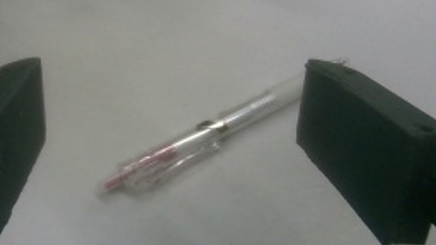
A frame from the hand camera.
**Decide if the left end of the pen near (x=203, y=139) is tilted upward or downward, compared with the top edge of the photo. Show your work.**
Ends: left (x=101, y=197); right (x=307, y=79)
Result: Down

